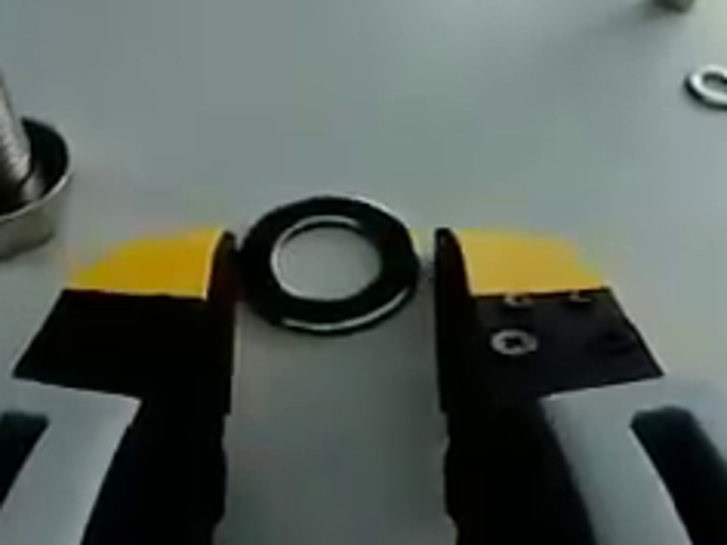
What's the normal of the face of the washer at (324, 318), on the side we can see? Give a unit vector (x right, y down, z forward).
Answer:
(0.00, -0.61, -0.79)
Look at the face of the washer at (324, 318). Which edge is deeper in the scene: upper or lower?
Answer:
upper
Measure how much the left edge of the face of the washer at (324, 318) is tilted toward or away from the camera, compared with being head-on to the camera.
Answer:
away by 2 degrees
